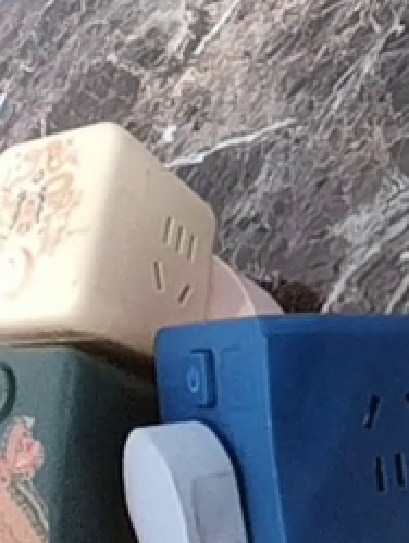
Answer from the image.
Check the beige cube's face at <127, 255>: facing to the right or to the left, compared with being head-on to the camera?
to the right
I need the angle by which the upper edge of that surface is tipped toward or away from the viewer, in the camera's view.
12° away from the viewer
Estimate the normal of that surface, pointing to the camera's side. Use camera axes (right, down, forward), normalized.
[0.77, -0.14, -0.63]
